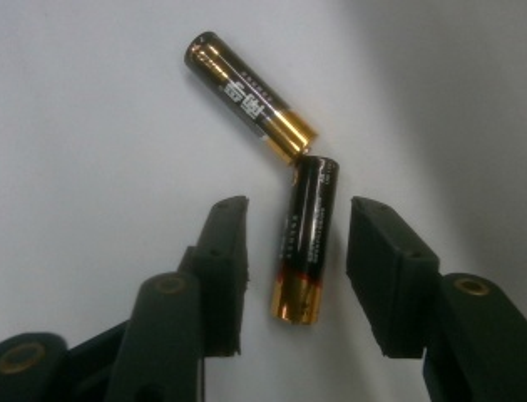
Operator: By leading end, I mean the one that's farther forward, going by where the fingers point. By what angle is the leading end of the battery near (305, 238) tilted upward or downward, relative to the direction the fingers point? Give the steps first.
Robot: Ends: upper (318, 156); lower (291, 322)
Axis, lower to upper (right, down, forward): x=0.18, y=-0.98, z=0.12
Fingers: x=0.00, y=-0.29, z=0.96
Result: 66 deg up
